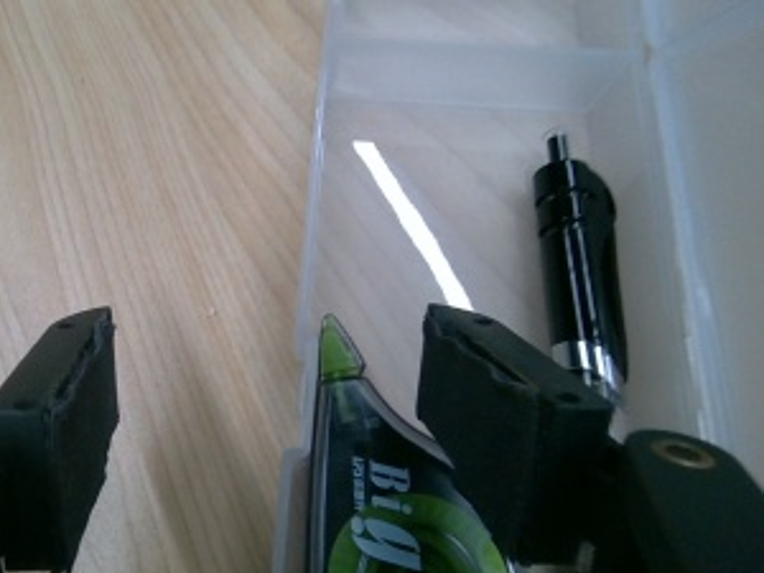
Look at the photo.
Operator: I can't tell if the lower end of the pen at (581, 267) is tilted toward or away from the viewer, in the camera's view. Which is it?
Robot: Toward the viewer.
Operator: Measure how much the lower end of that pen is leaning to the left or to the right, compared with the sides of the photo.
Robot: To the right by 8 degrees.
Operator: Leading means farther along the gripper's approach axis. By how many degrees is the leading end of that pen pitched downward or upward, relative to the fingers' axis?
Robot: Upward by 53 degrees.
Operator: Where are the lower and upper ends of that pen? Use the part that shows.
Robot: (599, 404) and (563, 132)
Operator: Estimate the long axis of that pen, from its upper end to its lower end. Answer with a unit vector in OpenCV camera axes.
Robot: [0.01, 0.93, -0.37]
